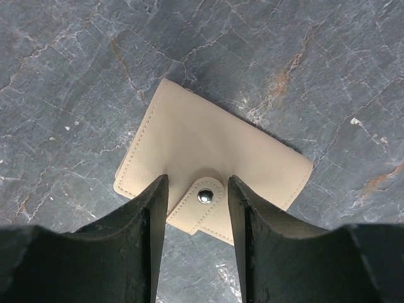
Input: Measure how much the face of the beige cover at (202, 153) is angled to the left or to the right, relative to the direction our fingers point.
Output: 1 degree left
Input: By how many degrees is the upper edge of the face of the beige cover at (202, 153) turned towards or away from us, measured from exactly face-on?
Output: 14 degrees towards
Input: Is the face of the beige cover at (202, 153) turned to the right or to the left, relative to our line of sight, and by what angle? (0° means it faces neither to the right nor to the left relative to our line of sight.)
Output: 0 degrees
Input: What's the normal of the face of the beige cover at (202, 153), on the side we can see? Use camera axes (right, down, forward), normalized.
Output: x=0.00, y=0.23, z=-0.97
